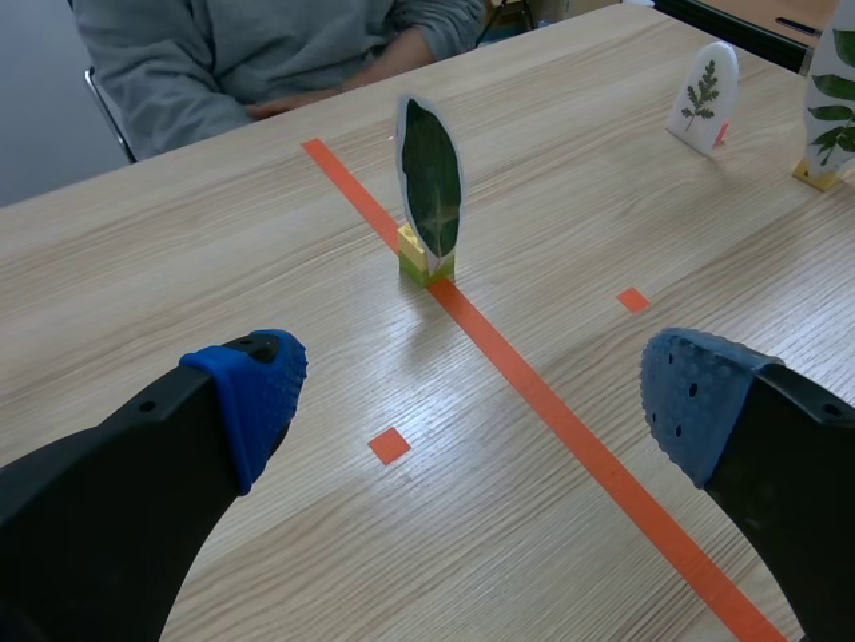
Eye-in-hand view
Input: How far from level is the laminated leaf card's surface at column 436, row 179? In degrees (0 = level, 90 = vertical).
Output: 84 deg
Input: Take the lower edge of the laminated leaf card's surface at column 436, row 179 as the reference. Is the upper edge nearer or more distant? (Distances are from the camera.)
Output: nearer
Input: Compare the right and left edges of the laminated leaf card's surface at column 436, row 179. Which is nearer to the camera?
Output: the left edge
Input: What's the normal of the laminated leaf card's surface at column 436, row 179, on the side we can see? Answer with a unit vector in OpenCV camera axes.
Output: (0.50, 0.61, -0.62)
